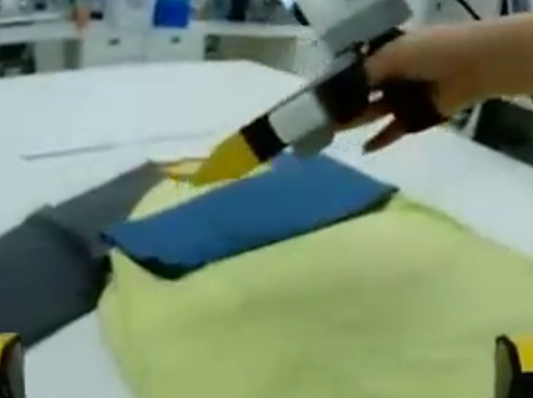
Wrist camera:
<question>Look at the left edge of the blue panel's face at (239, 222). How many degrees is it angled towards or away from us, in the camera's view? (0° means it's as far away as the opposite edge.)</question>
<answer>towards us by 7 deg</answer>
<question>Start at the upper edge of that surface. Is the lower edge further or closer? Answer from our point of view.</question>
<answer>closer</answer>
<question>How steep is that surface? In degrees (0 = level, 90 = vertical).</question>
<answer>1 deg</answer>
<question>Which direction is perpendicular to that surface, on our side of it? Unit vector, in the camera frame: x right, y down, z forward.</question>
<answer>x=0.09, y=-0.89, z=-0.45</answer>
